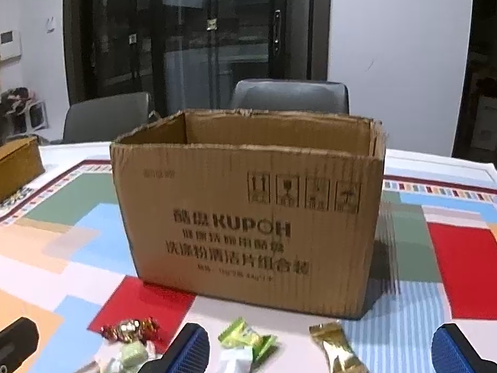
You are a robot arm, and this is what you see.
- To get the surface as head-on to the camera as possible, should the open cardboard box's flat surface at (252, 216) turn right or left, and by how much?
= Turn it 21 deg right.
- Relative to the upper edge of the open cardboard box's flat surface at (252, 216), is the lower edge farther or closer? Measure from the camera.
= Farther.
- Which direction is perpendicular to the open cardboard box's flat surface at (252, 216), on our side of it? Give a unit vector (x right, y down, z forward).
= (-0.33, 0.40, -0.85)
